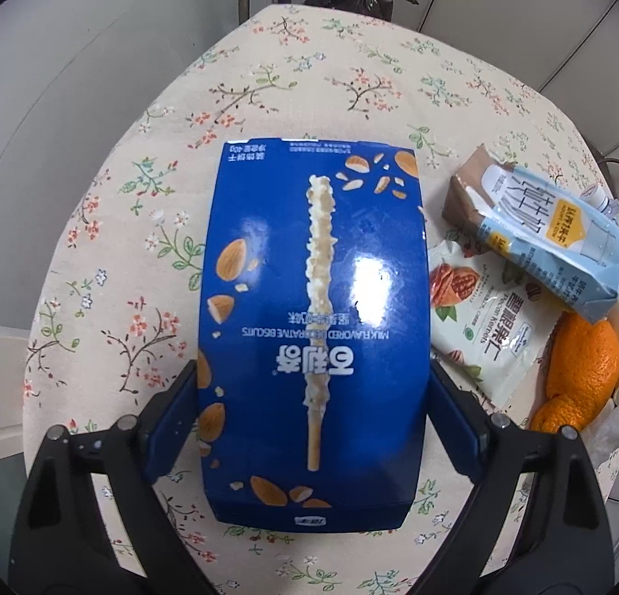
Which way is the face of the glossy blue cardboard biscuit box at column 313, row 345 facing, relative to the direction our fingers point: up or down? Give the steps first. Normal (right, down, forward): [0.00, -0.17, -0.99]
Fingers: [-0.01, -0.29, 0.96]
Result: up
